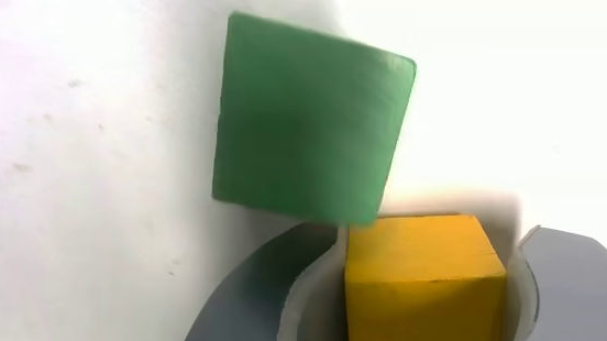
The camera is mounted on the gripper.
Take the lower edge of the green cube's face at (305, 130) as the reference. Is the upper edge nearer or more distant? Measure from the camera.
nearer
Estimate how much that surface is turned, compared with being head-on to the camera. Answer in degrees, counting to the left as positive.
1
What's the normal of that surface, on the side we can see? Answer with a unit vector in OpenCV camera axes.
(-0.03, 0.26, -0.97)
